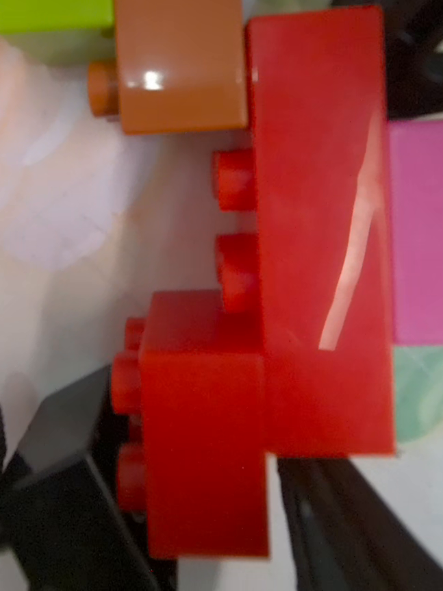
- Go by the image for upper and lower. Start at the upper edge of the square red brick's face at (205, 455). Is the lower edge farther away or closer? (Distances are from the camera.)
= farther away
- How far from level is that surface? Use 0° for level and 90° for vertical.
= 0 degrees
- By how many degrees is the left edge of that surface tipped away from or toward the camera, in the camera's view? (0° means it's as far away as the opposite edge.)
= 2 degrees toward
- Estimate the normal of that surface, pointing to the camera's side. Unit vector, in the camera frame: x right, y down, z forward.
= (0.08, 0.30, -0.95)
